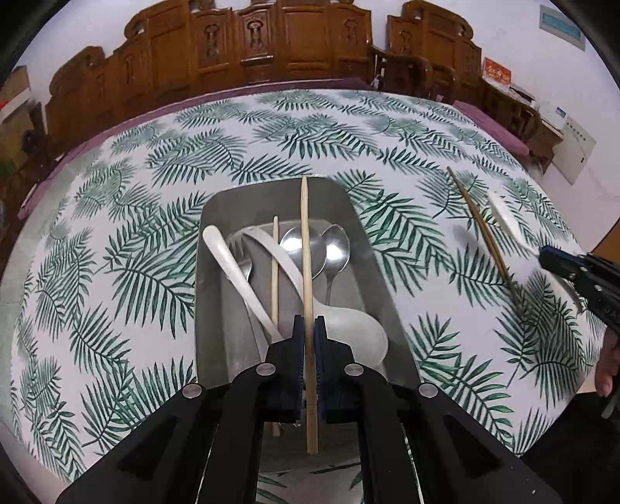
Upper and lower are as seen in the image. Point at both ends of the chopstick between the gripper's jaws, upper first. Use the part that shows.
(303, 176) and (314, 454)

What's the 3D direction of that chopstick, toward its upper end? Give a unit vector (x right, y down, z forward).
x=-0.04, y=-0.85, z=0.52

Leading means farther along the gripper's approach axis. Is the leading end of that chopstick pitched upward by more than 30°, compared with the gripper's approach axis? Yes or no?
yes

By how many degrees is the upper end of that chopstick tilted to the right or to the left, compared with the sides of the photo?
to the left by 2°

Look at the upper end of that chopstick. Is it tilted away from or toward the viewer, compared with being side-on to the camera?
away from the viewer

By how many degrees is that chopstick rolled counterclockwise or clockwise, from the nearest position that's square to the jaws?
counterclockwise by 3°

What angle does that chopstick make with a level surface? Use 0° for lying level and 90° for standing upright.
4°

